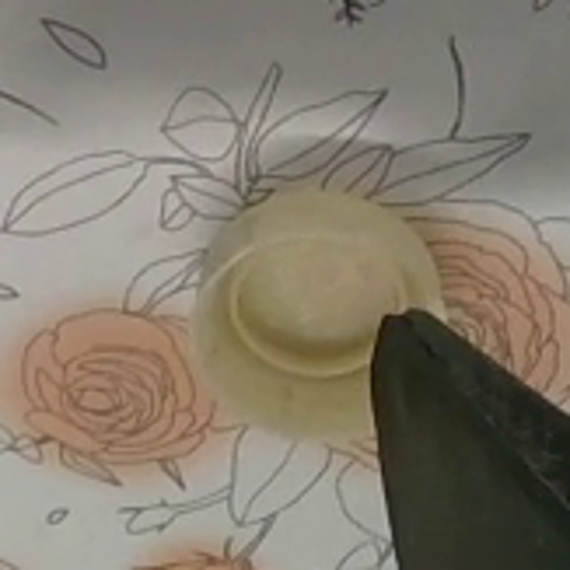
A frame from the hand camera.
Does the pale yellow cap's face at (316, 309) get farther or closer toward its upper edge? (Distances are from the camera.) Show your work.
Normal (right, down, forward): (0.02, 0.56, -0.83)
Result: Closer

